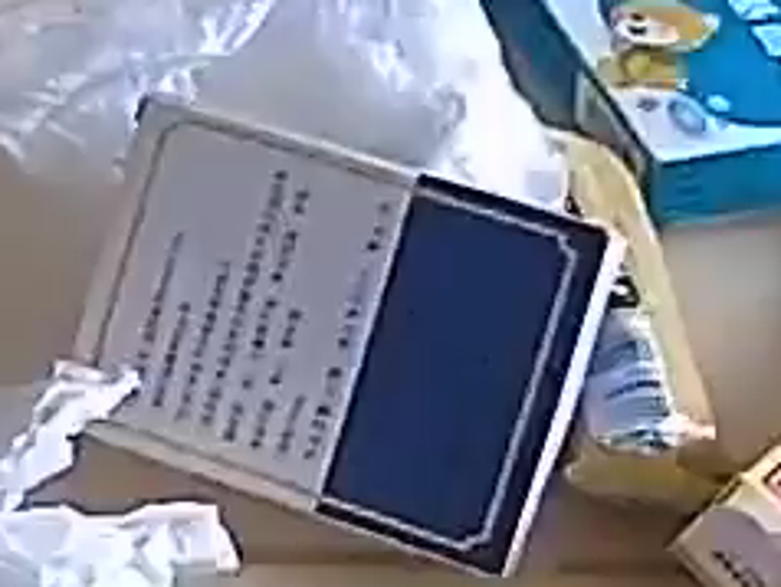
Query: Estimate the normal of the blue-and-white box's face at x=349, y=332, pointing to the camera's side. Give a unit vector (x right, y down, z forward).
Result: x=-0.20, y=-0.02, z=-0.98
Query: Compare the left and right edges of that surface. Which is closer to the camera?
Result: right
